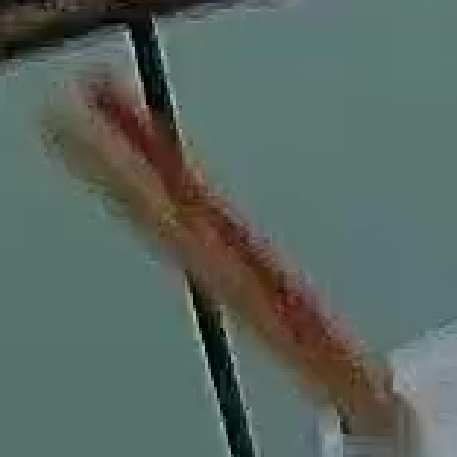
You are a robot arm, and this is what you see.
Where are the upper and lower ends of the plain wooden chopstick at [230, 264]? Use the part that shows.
[64, 92] and [397, 440]

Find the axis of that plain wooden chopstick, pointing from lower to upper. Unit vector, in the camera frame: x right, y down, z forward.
x=-0.64, y=-0.70, z=-0.33

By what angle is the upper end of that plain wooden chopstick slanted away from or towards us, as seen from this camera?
21 deg towards us.

